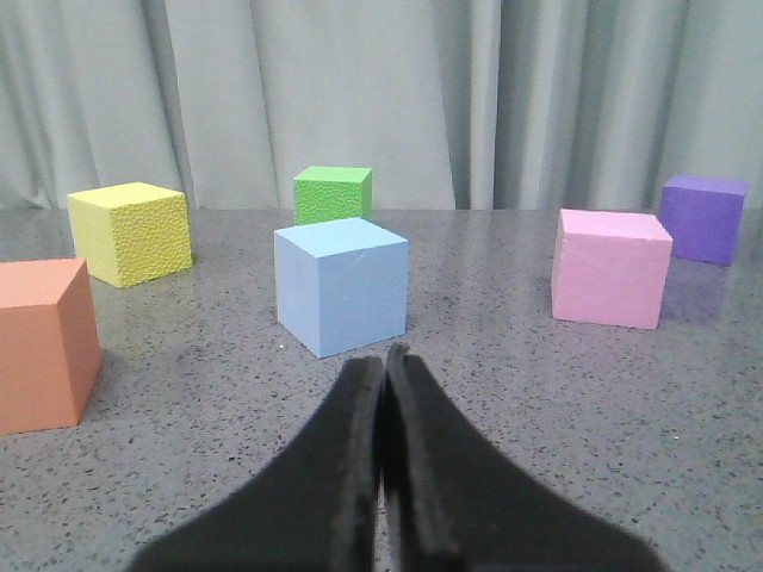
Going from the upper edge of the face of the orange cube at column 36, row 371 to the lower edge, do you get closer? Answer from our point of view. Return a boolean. False
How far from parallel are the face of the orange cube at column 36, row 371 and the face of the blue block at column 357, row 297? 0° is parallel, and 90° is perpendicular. 18°.
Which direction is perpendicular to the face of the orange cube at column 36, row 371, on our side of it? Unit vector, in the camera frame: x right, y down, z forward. (0.25, 0.37, -0.90)
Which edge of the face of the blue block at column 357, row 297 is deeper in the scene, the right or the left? Right.
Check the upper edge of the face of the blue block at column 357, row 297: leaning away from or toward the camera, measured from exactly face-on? Toward.
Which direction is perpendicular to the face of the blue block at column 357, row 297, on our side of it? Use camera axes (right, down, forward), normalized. (0.54, 0.32, -0.78)
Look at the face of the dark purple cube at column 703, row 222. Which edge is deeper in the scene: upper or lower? Lower.
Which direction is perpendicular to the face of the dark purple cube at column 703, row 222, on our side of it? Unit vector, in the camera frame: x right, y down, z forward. (-0.55, 0.31, -0.78)
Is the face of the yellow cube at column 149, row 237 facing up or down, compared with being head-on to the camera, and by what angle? Down by 13°.
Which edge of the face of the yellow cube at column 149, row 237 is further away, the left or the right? Right.
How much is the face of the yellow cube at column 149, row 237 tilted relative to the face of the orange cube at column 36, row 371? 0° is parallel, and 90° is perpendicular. 37°.
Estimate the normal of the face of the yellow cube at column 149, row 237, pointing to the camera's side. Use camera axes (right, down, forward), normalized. (0.78, 0.25, -0.57)
